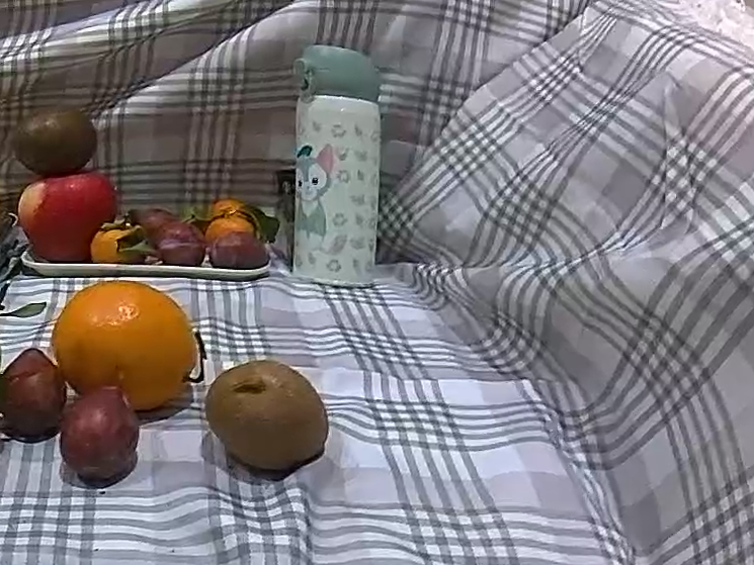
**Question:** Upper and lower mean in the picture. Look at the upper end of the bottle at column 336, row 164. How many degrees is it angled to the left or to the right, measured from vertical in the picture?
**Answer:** 3° to the right

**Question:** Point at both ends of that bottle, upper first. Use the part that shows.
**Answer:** column 340, row 47 and column 329, row 283

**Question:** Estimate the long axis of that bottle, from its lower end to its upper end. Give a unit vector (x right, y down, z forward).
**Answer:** [0.13, -0.99, -0.11]

